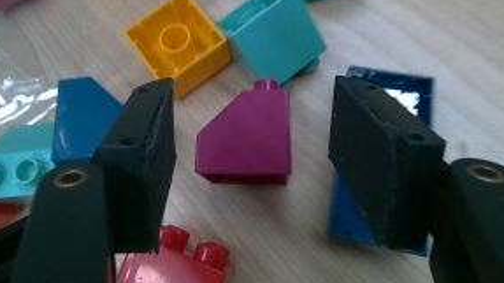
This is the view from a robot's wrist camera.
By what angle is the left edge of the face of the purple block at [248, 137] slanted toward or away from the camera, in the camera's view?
5 degrees away
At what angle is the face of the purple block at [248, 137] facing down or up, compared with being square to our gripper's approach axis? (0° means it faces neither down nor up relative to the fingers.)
39 degrees up
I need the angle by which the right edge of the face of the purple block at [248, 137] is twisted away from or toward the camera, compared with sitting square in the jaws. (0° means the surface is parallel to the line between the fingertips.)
9 degrees toward
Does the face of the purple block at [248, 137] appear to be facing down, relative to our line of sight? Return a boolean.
false
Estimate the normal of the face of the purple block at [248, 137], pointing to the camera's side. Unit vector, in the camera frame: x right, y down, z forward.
[-0.07, -0.20, -0.98]
